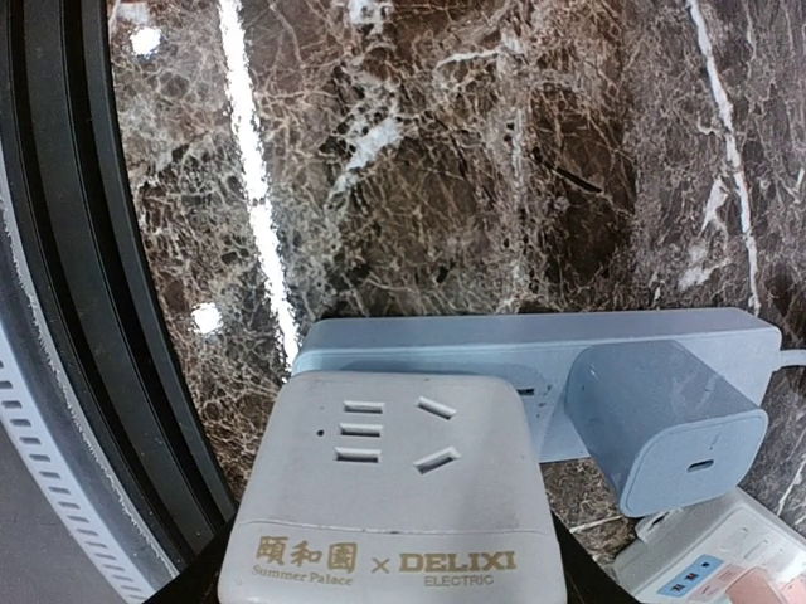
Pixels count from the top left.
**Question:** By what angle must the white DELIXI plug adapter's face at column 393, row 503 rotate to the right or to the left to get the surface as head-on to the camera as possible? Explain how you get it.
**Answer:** Normal (right, down, forward): [0.03, -0.85, -0.52]
Result: Turn it left by 2 deg.

